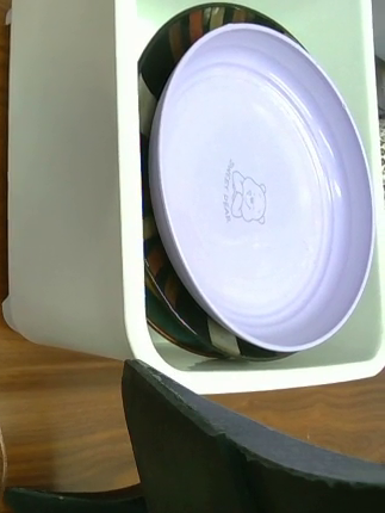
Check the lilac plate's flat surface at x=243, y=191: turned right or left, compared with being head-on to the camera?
right

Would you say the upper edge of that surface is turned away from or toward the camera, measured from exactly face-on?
away from the camera

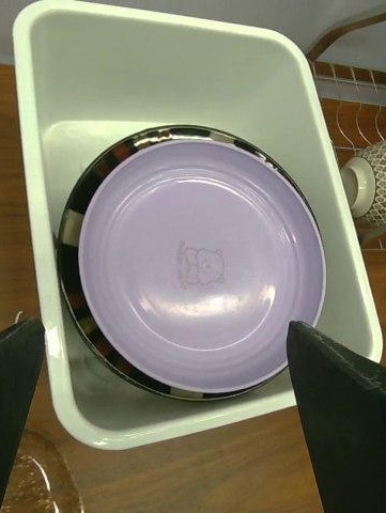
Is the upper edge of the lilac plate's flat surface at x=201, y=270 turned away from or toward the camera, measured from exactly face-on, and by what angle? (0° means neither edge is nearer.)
11 degrees away from the camera

